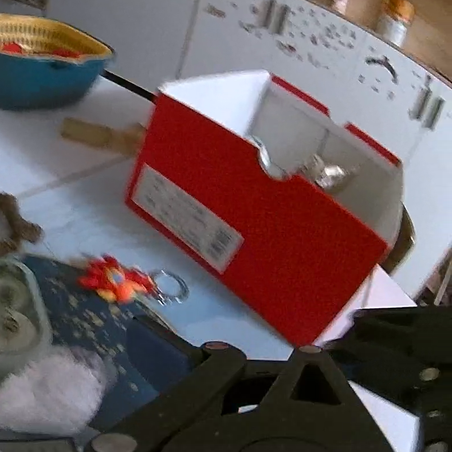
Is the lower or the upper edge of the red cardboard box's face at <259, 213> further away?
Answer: Lower.
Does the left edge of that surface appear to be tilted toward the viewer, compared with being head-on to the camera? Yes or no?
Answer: No.
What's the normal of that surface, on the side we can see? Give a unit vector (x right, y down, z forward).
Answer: (-0.42, 0.32, -0.85)
